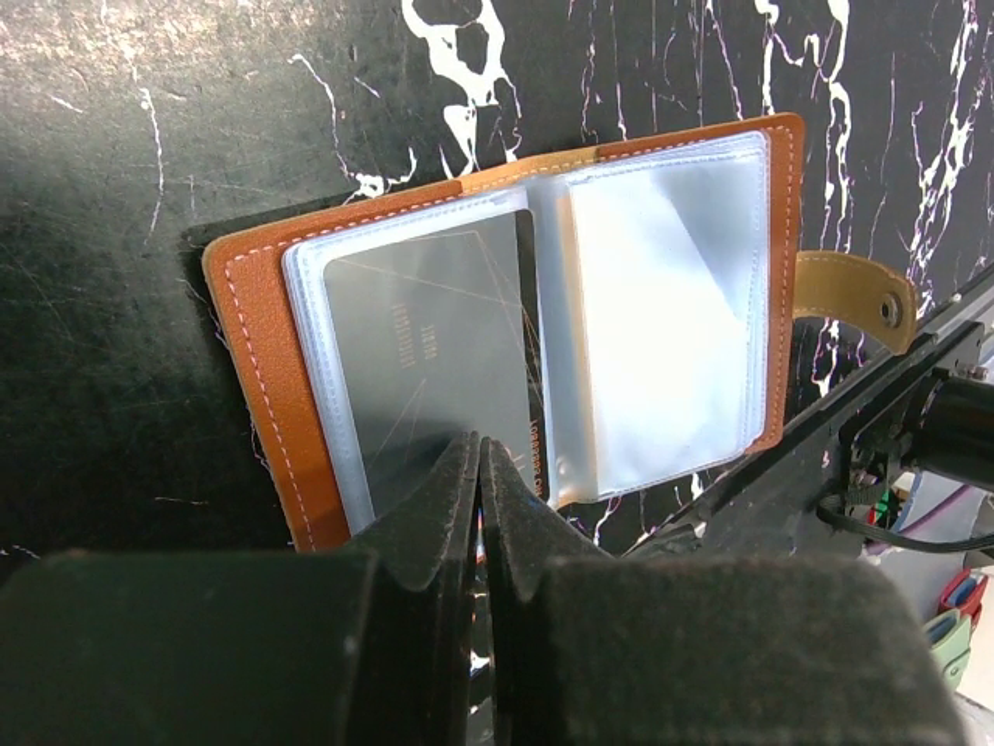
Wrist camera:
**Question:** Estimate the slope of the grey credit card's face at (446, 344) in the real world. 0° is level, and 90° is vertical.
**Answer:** 2 degrees

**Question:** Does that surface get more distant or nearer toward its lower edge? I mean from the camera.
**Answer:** more distant

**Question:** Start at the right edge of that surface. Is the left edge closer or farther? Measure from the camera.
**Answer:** closer

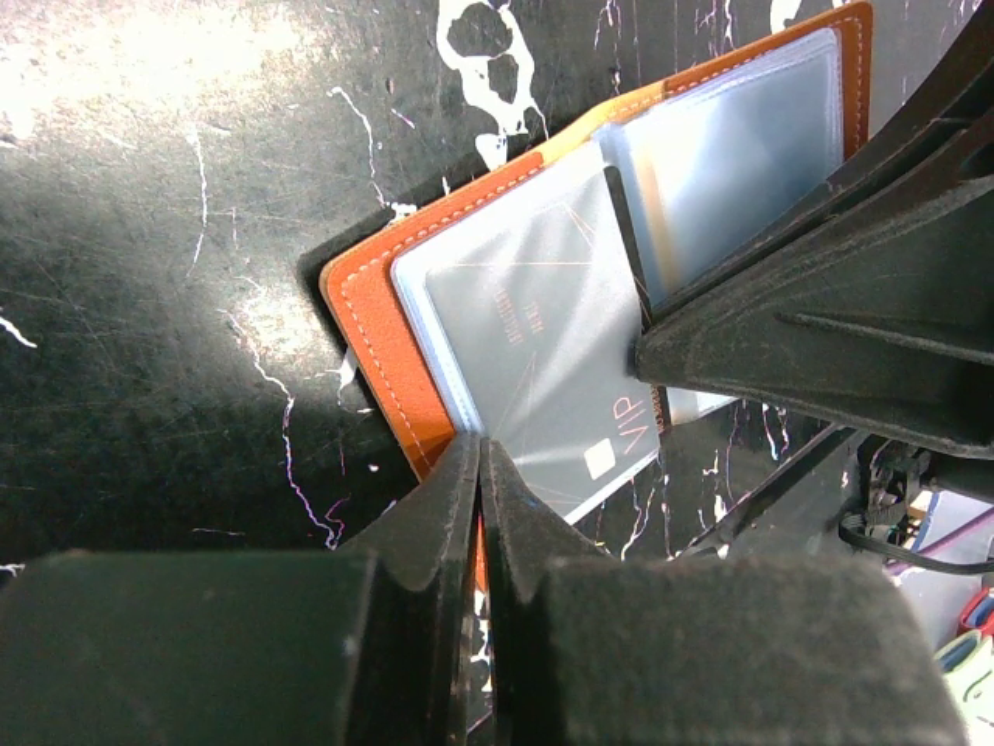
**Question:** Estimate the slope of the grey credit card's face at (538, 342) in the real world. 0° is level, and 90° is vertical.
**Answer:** 11 degrees

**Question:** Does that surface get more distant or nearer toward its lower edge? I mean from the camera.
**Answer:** more distant

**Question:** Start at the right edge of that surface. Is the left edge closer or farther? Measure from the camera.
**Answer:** closer

